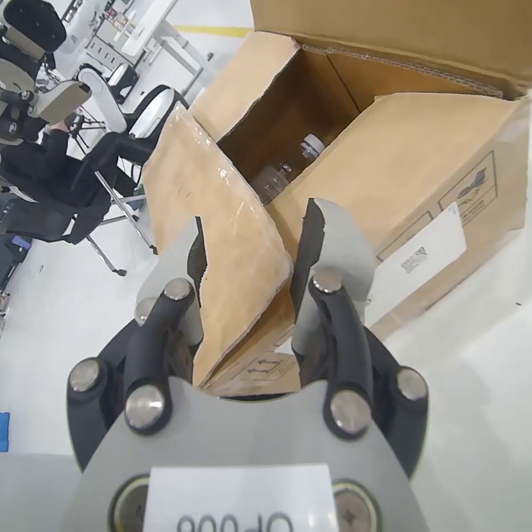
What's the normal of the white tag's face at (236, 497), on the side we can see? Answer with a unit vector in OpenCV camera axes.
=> (0.03, -0.73, -0.68)
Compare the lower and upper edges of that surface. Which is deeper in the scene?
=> Upper
